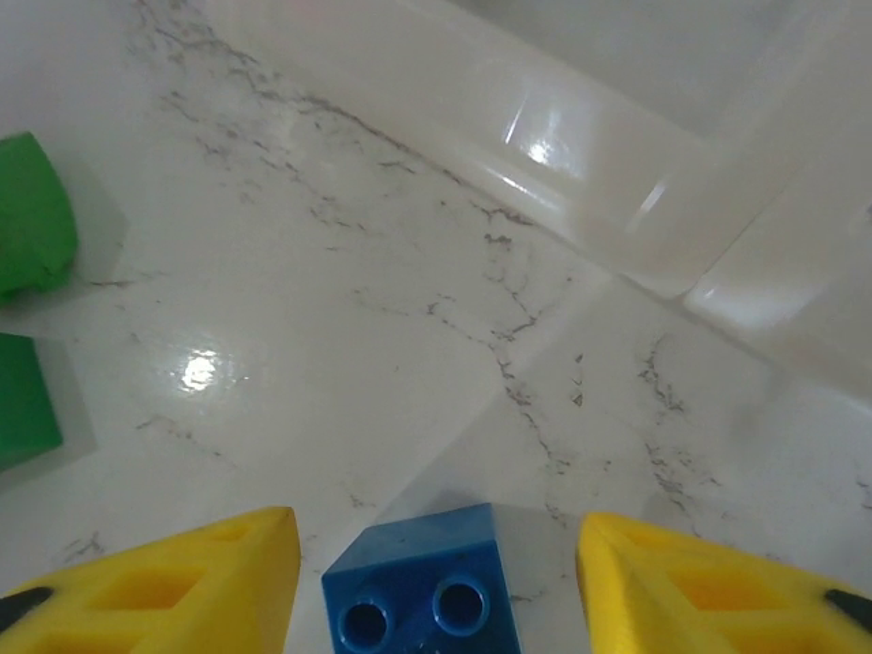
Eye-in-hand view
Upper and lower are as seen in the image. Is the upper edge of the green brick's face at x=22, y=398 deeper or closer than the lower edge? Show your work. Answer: Normal (right, down, forward): (0.92, -0.39, 0.00)
Result: Deeper.
